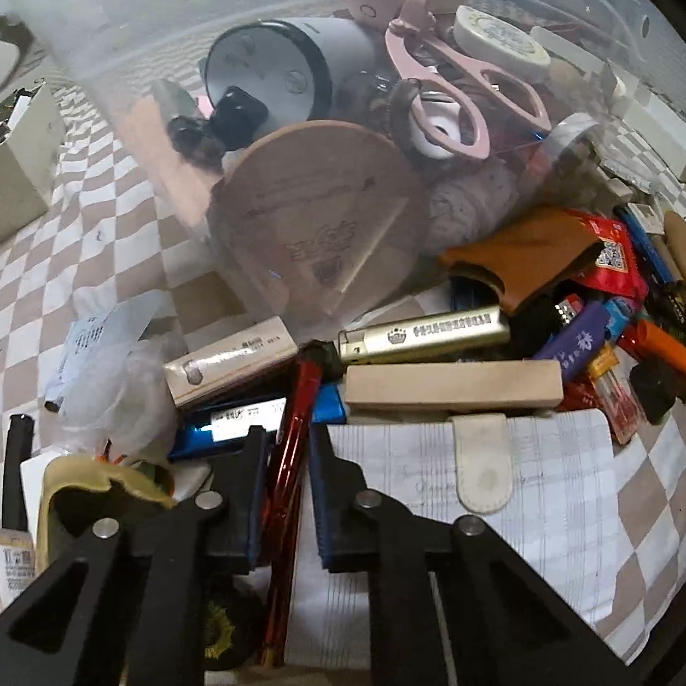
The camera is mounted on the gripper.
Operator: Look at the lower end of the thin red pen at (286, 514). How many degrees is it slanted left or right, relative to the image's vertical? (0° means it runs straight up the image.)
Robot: 6° left
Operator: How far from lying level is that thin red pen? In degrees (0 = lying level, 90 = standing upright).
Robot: 8°
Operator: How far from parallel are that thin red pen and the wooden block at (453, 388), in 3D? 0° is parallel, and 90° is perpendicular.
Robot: 87°
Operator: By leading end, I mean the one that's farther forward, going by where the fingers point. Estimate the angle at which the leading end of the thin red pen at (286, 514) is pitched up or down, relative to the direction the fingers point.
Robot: 55° up
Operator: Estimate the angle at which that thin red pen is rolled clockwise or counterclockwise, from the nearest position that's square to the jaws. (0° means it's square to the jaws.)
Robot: 6° clockwise
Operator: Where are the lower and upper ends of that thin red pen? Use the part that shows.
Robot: (269, 667) and (301, 356)
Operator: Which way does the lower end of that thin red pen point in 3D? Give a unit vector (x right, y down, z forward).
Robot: (-0.03, 0.93, -0.37)
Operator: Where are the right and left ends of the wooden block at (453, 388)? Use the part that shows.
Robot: (562, 384) and (342, 389)
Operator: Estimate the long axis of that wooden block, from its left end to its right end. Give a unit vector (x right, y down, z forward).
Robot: (0.95, -0.04, -0.31)
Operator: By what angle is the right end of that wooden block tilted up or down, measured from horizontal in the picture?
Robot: 1° up
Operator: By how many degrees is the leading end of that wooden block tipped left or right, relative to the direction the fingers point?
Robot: 62° left
